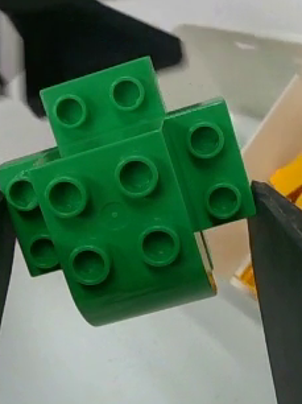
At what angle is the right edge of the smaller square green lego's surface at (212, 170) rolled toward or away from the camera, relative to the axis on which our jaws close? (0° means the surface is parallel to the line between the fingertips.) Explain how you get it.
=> Normal (right, down, forward): x=0.04, y=0.12, z=-0.99
Line between the fingertips: x=1.00, y=-0.01, z=-0.01
Result: Away from the camera by 3 degrees.
